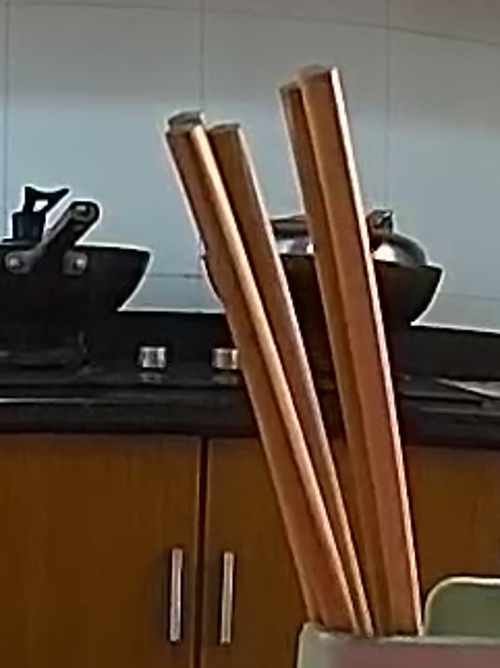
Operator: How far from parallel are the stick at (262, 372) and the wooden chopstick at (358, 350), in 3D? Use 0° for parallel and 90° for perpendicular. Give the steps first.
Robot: Ends: lower (336, 632); upper (180, 115)
Axis, upper to lower (right, down, forward): (0.26, 0.90, 0.34)
Other ends: upper (301, 69); lower (404, 635)
Other axis, lower to upper: (-0.20, -0.86, -0.46)
Result: 8 degrees
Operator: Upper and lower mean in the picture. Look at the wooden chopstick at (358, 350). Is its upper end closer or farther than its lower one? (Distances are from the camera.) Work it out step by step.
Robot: Ends: upper (301, 69); lower (404, 635)
Axis, lower to upper (right, down, forward): (-0.20, -0.86, -0.46)
Result: closer
